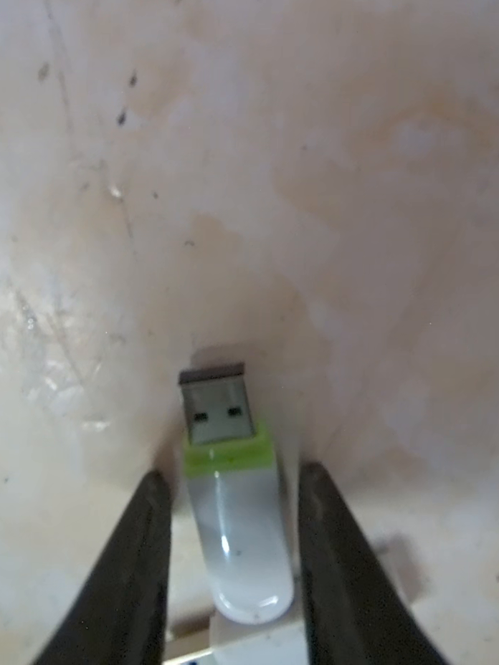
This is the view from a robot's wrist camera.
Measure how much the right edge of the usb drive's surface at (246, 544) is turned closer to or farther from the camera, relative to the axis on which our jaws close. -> 5° farther from the camera.
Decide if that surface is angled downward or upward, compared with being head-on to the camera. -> Downward.
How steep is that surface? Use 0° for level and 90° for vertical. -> 4°.
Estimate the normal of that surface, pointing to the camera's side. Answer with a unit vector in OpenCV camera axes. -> [0.12, 0.51, -0.85]
